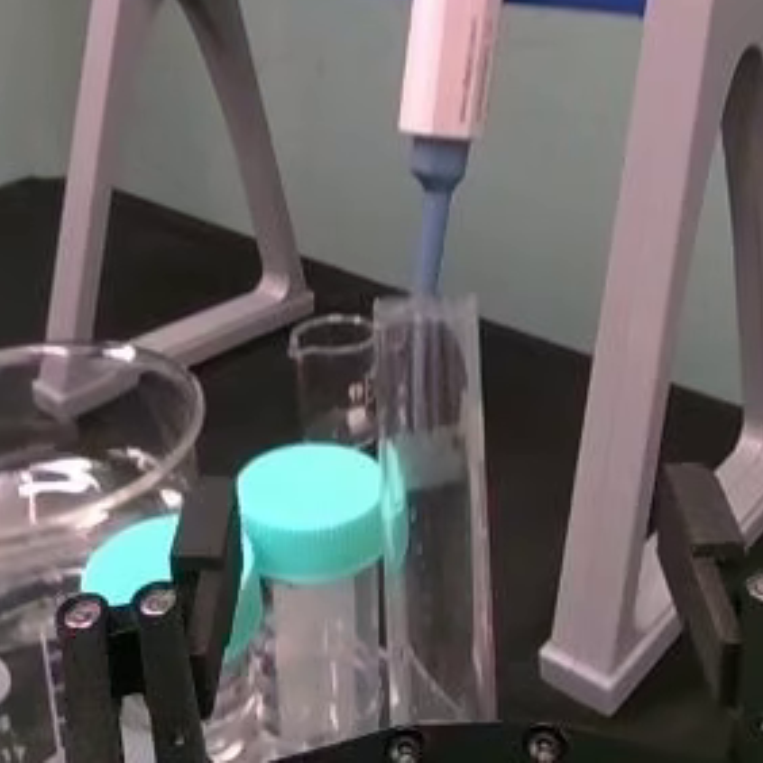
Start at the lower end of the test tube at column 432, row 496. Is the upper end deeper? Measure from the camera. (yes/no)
no
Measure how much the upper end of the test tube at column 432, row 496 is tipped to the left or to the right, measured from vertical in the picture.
3° left
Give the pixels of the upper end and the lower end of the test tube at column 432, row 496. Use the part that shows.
column 422, row 296 and column 443, row 720
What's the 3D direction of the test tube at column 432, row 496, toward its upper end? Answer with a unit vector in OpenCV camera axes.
x=-0.05, y=-0.95, z=-0.32
